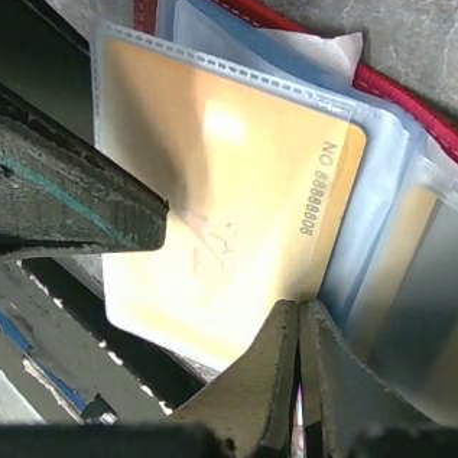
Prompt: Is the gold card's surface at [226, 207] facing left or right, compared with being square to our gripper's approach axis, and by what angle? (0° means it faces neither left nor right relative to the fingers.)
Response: Left by 22 degrees

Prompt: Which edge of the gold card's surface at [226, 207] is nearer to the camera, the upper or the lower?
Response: Upper

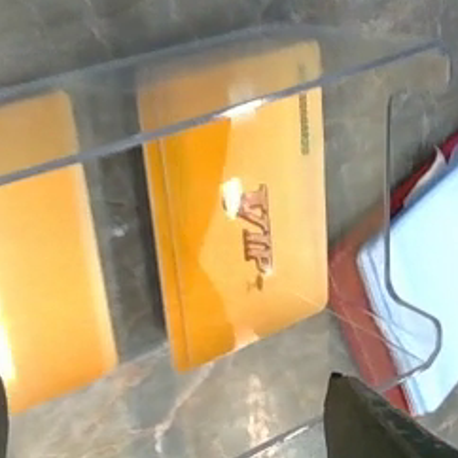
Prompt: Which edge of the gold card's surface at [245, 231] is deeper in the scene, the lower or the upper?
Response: Lower

